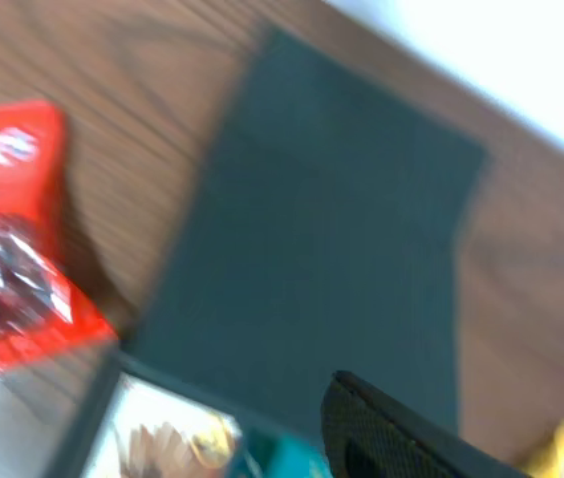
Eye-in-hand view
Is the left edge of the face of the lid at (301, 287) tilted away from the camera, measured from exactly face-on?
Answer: No
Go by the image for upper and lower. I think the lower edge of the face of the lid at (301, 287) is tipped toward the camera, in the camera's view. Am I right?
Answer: Yes
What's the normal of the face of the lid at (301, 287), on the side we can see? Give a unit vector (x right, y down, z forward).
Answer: (0.54, -0.41, -0.74)
